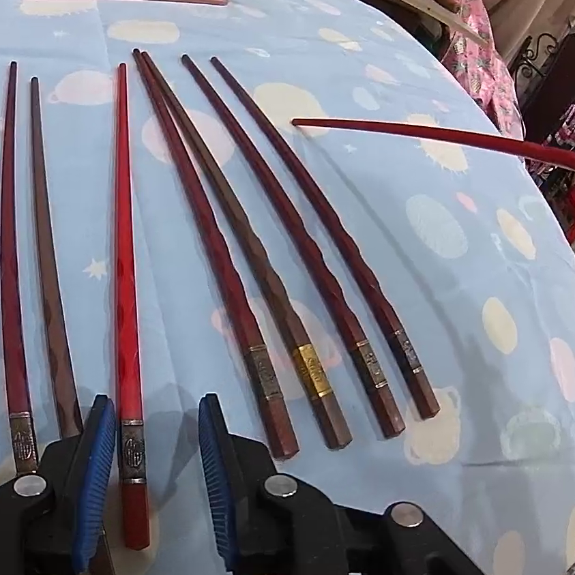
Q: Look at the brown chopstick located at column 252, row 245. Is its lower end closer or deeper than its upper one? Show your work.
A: Ends: lower column 341, row 447; upper column 143, row 53
Axis, upper to lower (right, down, forward): (0.42, 0.84, -0.33)
Result: Closer.
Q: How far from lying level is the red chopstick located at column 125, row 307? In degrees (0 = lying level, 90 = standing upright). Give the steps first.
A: Ends: upper column 121, row 63; lower column 137, row 549
Axis, lower to upper (right, down, forward): (-0.21, -0.87, 0.45)
Up: (0.41, -0.50, -0.76)
Result: 0°.
